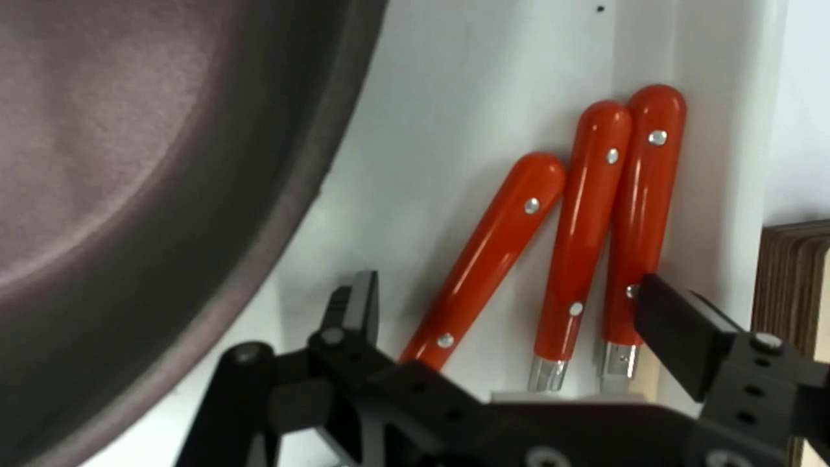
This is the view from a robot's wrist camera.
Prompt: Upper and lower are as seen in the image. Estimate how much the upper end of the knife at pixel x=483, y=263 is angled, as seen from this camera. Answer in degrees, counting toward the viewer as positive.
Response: 9

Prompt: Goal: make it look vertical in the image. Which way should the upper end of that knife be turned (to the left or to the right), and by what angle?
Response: Turn it 32° left.

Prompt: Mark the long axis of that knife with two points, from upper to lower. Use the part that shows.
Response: x=551, y=154 and x=417, y=370

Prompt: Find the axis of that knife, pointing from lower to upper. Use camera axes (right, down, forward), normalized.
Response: (0.50, -0.85, -0.17)

